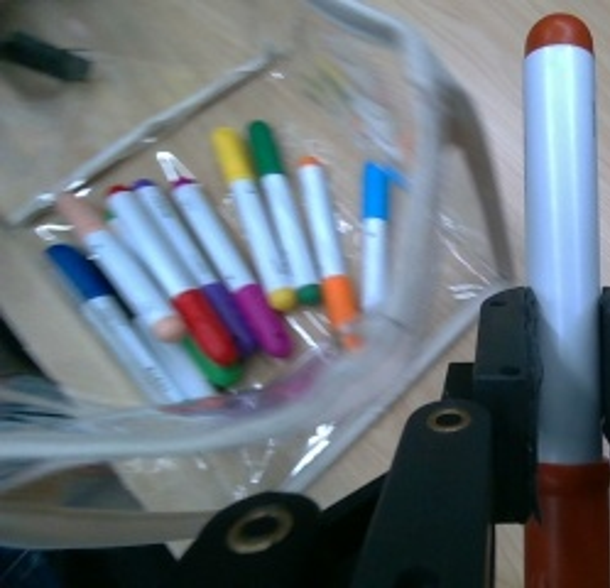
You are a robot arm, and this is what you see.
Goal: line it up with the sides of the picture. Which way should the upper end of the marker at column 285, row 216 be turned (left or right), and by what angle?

turn it right by 18°

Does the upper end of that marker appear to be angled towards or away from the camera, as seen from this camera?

away

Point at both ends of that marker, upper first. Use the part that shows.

column 254, row 121 and column 313, row 303

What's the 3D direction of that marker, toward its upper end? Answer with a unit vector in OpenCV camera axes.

x=-0.26, y=-0.87, z=0.41

